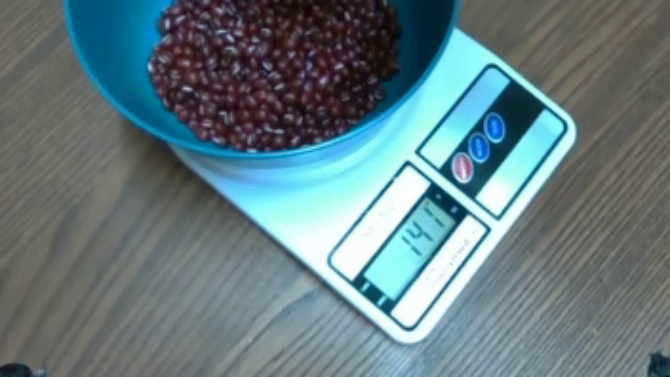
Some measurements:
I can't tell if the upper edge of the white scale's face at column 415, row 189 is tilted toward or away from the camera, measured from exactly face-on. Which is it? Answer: Away from the camera
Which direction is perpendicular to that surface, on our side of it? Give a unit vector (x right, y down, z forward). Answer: [0.06, -0.21, -0.98]
